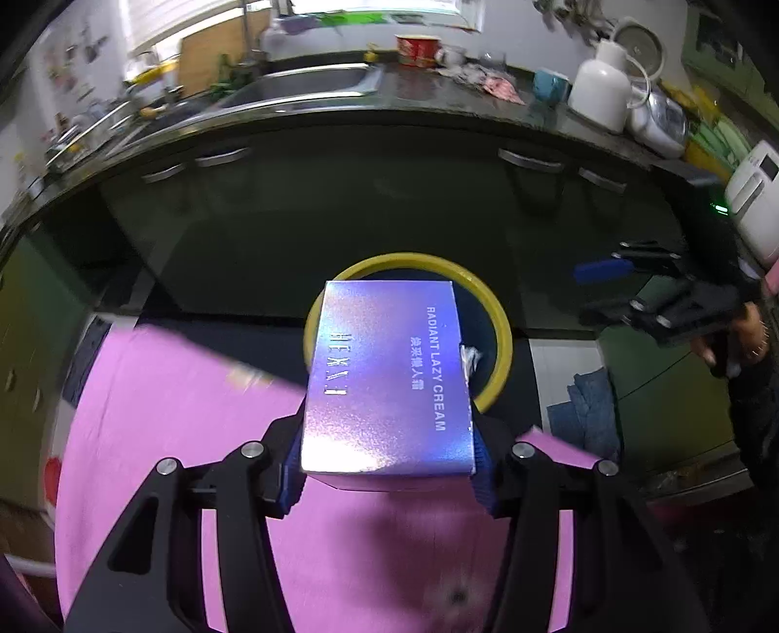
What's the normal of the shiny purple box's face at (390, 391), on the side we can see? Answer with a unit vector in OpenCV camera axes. [0.02, -0.62, -0.78]
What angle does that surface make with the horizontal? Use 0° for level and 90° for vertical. 7°.
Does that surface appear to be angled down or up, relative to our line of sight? Up.
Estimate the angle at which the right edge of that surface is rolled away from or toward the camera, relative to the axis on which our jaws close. 0°.
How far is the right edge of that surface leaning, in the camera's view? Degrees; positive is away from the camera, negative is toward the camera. 2
